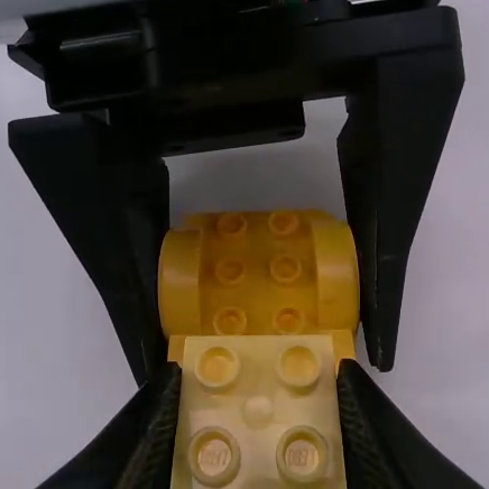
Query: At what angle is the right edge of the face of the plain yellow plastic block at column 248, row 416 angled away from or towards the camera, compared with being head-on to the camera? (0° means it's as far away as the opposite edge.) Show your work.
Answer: Normal (right, down, forward): [-0.04, -0.48, -0.88]
Result: 2 degrees towards.
